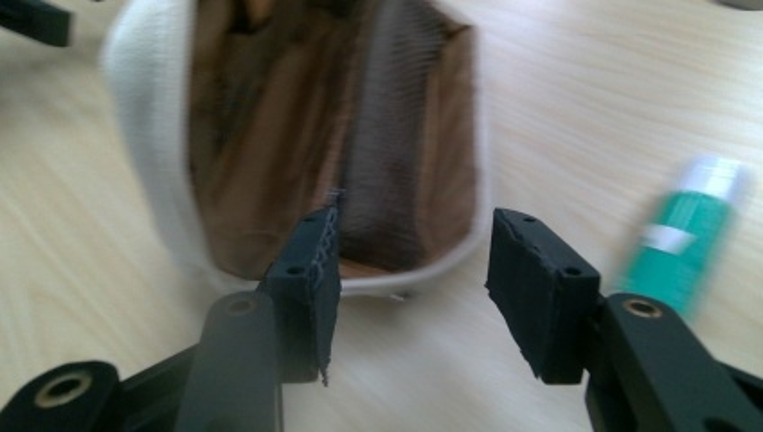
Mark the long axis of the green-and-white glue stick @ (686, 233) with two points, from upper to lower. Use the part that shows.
(728, 159) and (648, 302)
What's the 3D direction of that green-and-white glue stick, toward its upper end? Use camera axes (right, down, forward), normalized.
x=0.67, y=-0.64, z=0.38
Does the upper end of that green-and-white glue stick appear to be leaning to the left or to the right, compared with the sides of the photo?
To the right
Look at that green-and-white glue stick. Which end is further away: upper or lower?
The upper end
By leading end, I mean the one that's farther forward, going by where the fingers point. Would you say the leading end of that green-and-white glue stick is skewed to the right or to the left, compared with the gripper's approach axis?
To the right
